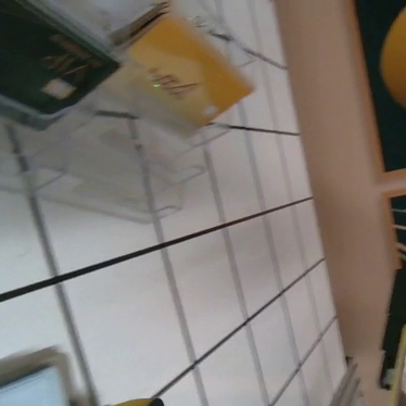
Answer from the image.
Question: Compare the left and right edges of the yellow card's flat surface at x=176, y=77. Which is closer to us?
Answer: Left.

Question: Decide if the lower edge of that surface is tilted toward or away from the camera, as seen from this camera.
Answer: Away.

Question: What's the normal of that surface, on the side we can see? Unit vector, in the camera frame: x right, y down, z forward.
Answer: (0.34, 0.82, -0.46)

